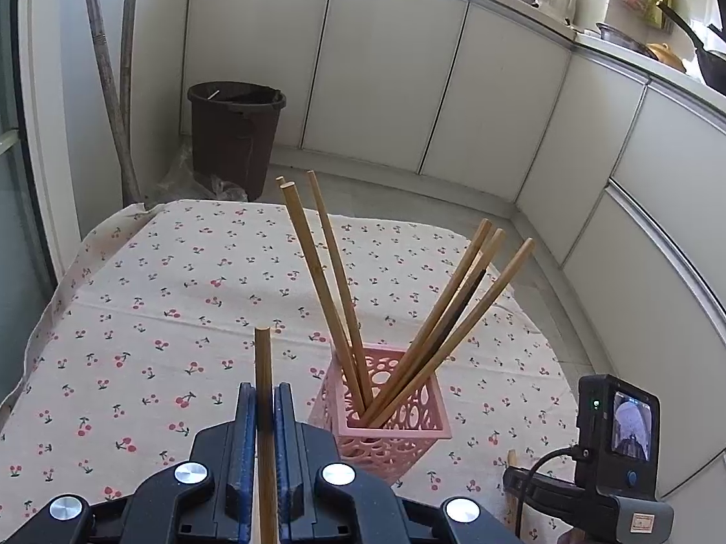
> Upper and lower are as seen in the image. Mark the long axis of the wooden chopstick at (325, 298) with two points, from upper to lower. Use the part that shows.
(285, 183) and (362, 415)
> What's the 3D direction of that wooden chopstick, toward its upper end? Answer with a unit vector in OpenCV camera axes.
[-0.22, -0.82, -0.52]
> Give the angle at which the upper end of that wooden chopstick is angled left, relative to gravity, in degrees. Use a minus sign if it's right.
29
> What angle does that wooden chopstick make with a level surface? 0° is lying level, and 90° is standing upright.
61 degrees
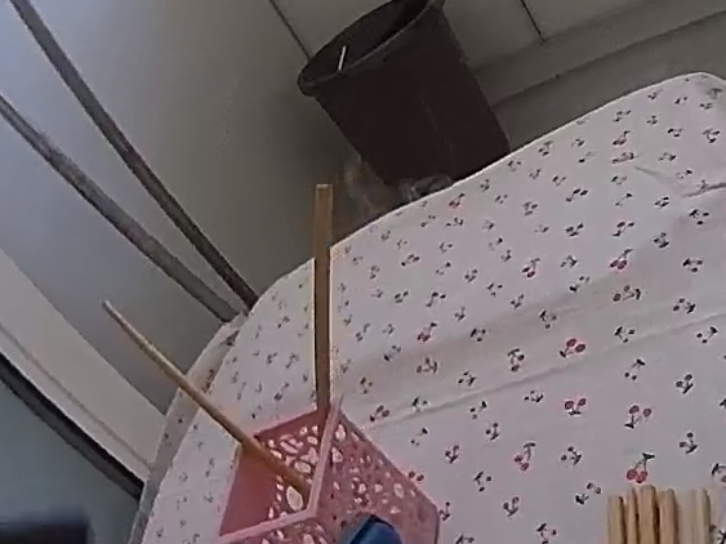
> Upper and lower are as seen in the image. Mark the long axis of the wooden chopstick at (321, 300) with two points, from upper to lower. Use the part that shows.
(324, 183) and (324, 417)
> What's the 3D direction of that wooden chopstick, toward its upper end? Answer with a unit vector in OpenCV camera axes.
[0.02, -0.98, -0.19]
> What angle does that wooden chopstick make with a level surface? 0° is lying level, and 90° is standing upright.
47 degrees
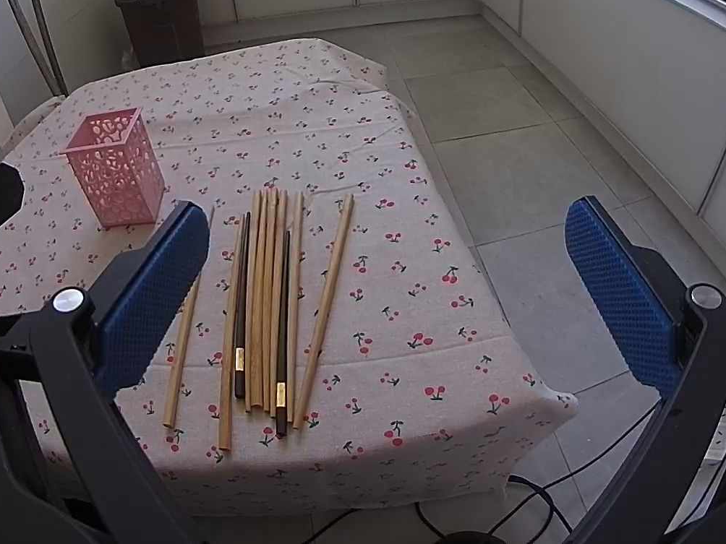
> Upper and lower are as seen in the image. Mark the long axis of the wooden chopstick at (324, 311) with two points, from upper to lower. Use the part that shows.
(351, 194) and (297, 427)
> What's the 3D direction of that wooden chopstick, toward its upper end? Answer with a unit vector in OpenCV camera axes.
[0.14, -0.80, 0.59]
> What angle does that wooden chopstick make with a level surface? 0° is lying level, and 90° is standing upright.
0 degrees
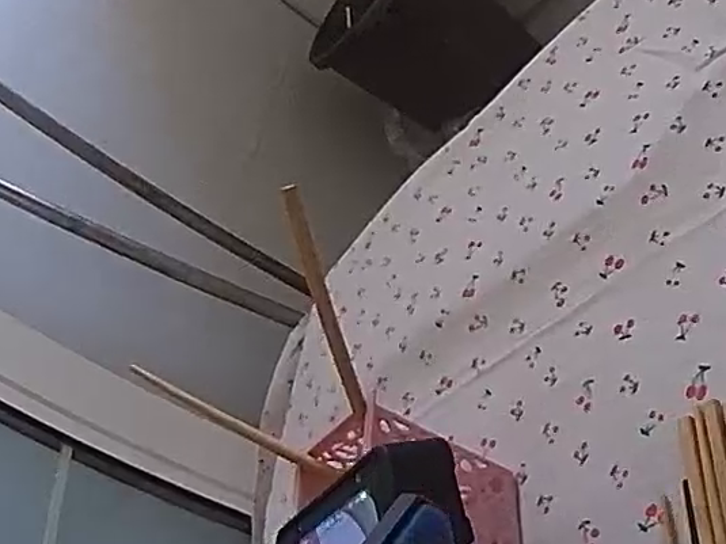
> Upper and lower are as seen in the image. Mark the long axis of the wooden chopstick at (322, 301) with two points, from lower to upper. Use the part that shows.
(362, 416) and (288, 184)
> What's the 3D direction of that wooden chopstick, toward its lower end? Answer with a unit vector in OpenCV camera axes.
[0.29, 0.93, 0.21]
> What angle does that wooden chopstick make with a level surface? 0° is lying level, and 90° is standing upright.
47 degrees
